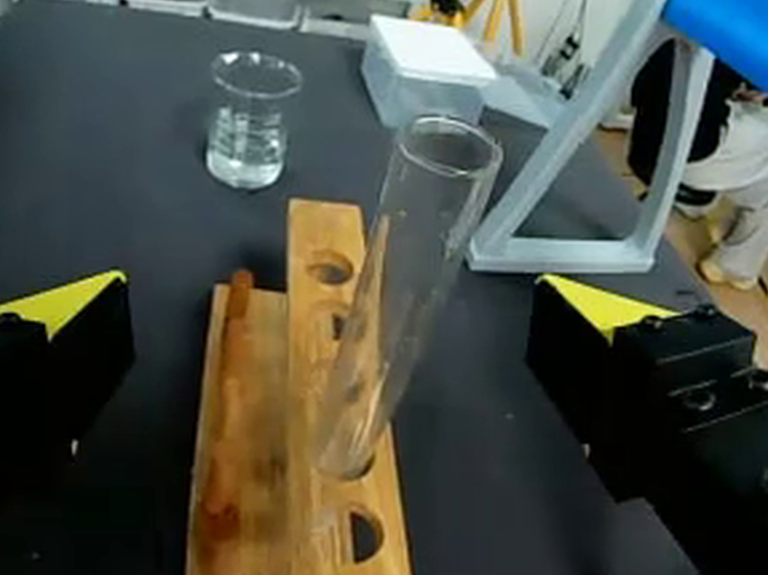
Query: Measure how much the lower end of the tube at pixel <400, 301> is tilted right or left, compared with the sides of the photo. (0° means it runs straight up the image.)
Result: left by 19 degrees
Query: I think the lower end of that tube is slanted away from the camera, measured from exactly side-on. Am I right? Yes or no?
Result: yes
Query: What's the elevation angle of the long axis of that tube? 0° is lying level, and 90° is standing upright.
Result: 87 degrees
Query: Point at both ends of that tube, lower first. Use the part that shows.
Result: <332, 476> and <458, 121>
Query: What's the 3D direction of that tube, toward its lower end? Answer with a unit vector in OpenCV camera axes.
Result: [-0.22, 0.71, 0.67]
